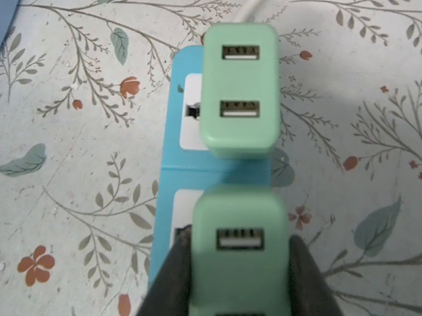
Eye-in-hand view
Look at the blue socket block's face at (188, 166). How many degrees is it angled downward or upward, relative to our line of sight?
upward by 3 degrees
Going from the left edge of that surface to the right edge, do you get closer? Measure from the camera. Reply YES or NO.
YES
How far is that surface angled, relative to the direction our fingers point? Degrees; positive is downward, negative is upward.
-44
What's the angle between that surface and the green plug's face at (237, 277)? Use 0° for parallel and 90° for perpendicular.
6 degrees
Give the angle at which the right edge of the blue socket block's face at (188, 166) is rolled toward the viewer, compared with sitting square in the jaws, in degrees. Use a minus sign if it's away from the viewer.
3
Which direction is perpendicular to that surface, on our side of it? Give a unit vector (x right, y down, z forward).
[-0.14, -0.06, -0.99]
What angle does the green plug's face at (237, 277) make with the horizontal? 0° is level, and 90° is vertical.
6 degrees
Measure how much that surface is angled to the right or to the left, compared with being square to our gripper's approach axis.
to the right by 3 degrees
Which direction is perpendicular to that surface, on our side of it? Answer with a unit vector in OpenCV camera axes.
[-0.04, 0.00, -1.00]
